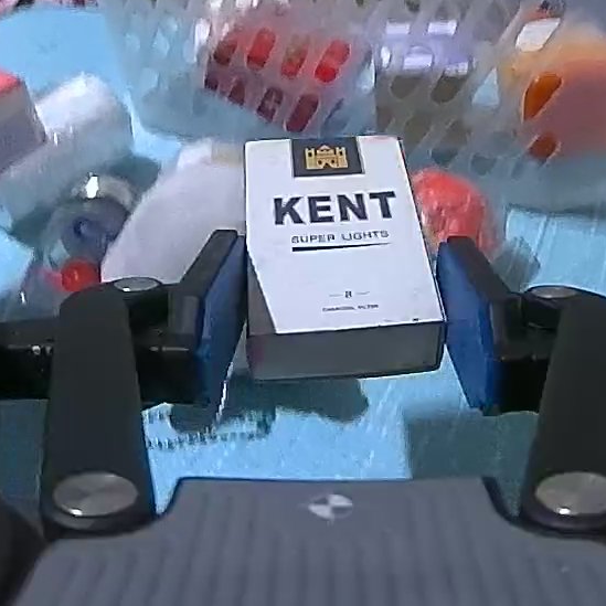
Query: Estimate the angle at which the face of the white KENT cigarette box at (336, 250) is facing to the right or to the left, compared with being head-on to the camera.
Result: 2 degrees right
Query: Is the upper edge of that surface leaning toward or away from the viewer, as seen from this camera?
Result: Away
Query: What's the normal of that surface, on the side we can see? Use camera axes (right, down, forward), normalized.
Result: [-0.01, -0.60, -0.80]
